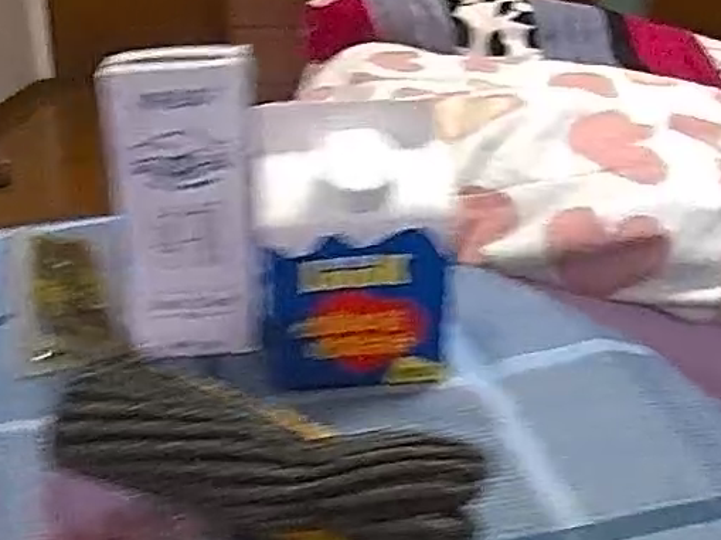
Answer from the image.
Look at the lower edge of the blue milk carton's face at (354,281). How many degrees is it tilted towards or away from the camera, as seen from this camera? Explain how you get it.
Normal (right, down, forward): [0.16, 0.47, -0.87]
Result: 29 deg away

